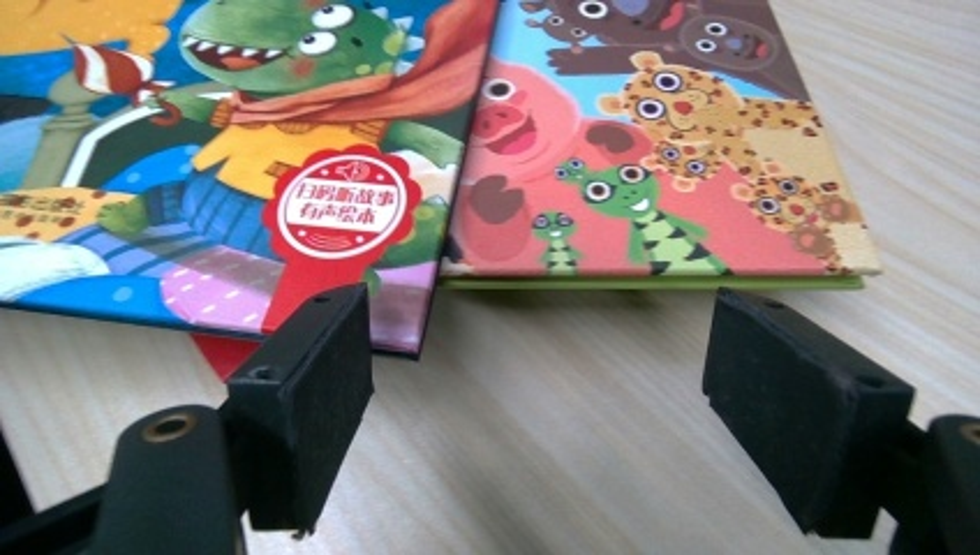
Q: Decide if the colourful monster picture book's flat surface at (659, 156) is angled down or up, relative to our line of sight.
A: up
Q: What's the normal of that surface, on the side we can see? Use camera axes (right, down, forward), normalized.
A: (-0.03, -0.49, -0.87)
